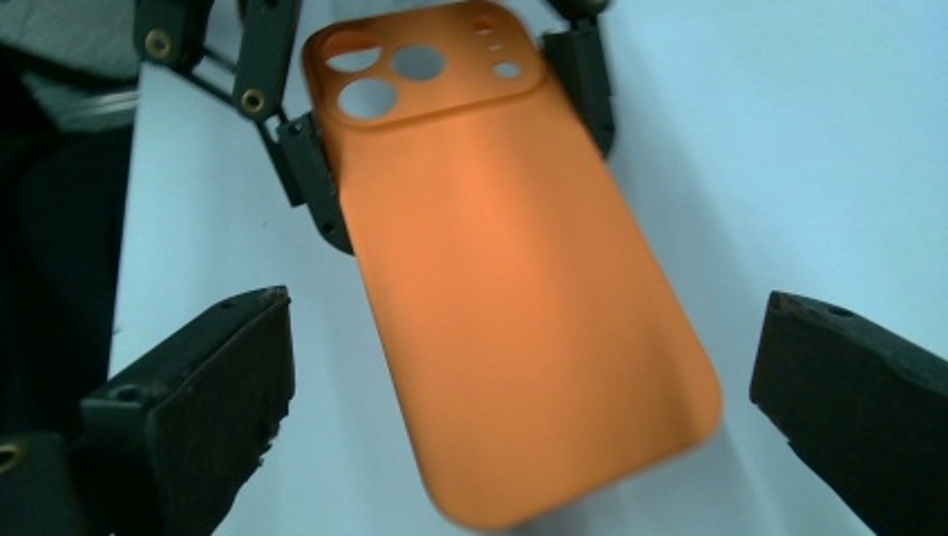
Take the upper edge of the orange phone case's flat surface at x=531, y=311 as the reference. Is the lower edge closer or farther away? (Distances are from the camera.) Closer
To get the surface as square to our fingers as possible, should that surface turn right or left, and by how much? Turn it 4° left
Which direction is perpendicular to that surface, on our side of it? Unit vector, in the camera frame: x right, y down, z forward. (0.05, -0.44, -0.89)
